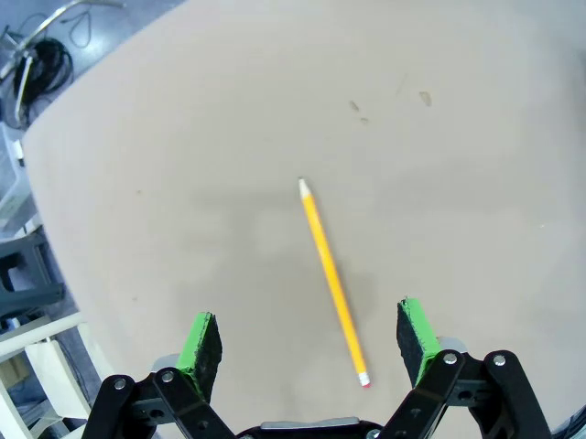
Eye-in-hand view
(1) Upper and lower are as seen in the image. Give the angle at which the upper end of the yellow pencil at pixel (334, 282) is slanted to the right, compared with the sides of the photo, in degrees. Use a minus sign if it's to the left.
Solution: -17
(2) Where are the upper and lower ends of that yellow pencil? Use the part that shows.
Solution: (300, 177) and (366, 387)
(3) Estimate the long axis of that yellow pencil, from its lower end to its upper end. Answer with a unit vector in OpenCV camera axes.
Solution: x=-0.31, y=-0.95, z=-0.04
